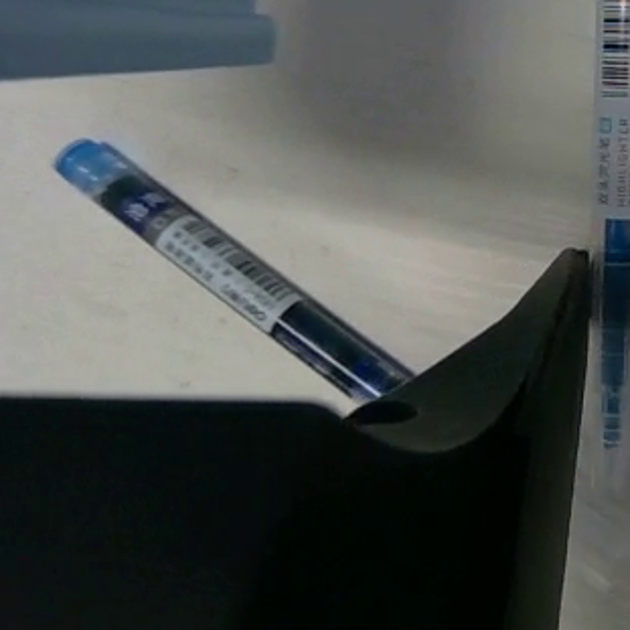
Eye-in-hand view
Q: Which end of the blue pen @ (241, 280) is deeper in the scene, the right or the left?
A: left
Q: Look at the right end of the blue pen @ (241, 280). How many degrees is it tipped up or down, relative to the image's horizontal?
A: 38 degrees down
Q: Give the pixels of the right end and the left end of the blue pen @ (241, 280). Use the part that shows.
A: (393, 398) and (68, 146)
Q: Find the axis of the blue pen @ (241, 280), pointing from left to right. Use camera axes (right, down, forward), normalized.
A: x=0.74, y=0.62, z=-0.26
